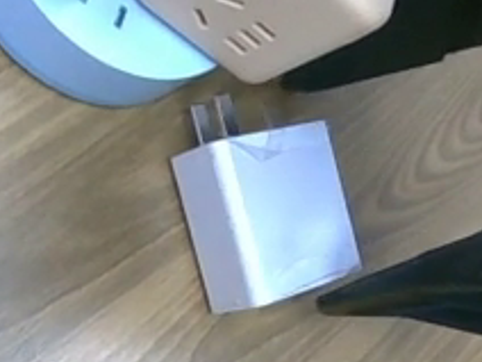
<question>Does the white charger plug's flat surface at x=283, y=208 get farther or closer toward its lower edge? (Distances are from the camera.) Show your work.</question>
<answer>Normal (right, down, forward): (0.61, -0.21, -0.76)
Result: closer</answer>
